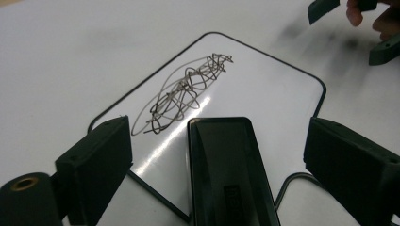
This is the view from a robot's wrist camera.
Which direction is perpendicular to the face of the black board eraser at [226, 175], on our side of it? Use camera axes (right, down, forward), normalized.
(0.07, -0.60, -0.80)
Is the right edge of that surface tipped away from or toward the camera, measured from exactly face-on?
away
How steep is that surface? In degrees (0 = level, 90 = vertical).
1 degree
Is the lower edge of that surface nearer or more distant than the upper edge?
nearer
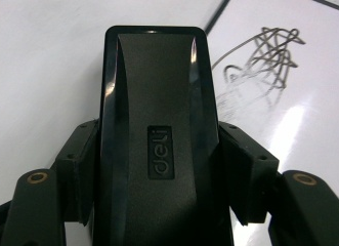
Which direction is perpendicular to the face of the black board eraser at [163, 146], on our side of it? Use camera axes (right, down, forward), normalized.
(0.16, -0.34, -0.93)
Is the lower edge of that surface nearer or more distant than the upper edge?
nearer
